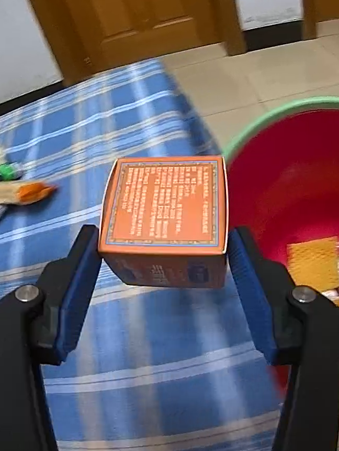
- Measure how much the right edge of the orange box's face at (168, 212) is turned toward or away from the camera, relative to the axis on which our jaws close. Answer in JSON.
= {"direction": "toward", "degrees": 7}
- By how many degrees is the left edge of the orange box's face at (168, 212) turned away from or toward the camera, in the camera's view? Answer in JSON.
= {"direction": "away", "degrees": 8}
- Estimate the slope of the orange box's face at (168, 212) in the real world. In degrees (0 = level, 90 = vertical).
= 11 deg
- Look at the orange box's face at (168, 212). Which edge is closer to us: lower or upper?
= Lower
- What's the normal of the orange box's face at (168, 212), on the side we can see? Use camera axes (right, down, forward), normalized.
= x=-0.11, y=-0.46, z=-0.88
